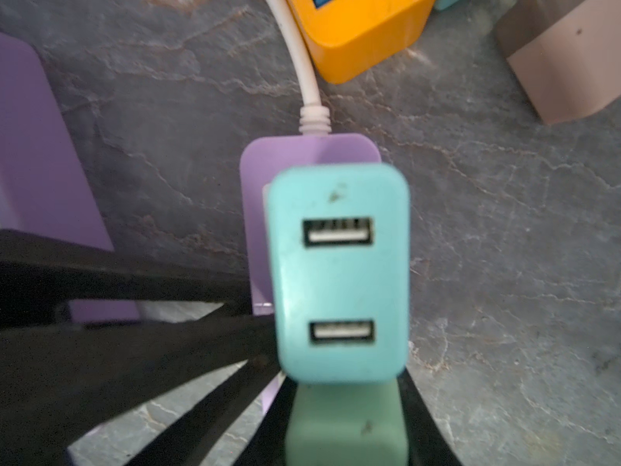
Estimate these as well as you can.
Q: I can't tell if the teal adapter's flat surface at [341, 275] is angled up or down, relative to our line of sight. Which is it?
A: down
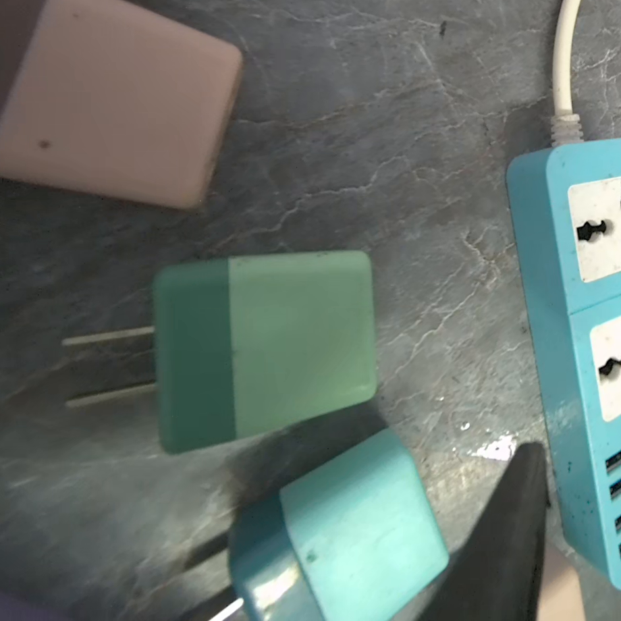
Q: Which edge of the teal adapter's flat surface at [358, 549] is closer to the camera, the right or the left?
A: left
